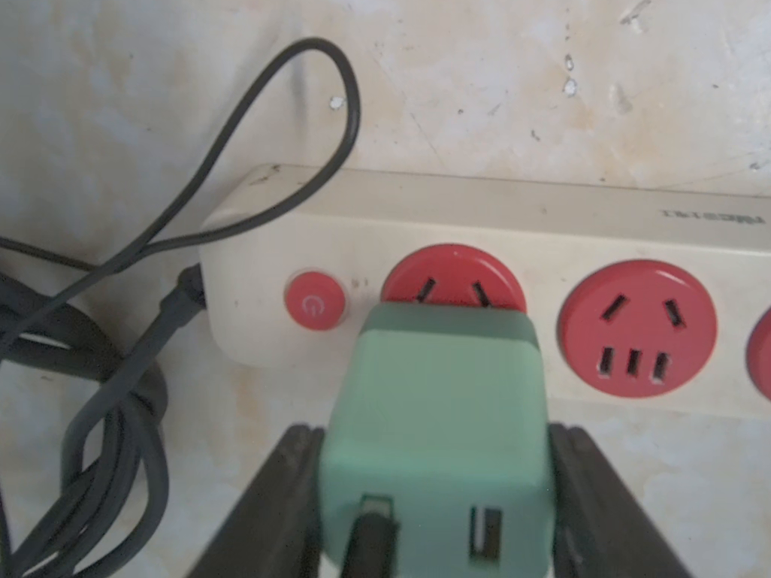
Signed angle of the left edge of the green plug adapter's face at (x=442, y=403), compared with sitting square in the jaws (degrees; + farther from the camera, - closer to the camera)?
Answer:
1
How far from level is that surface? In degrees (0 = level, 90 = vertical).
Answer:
84°
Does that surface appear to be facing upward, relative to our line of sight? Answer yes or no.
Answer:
yes
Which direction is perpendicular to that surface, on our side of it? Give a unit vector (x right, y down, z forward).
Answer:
[-0.05, -0.76, -0.65]
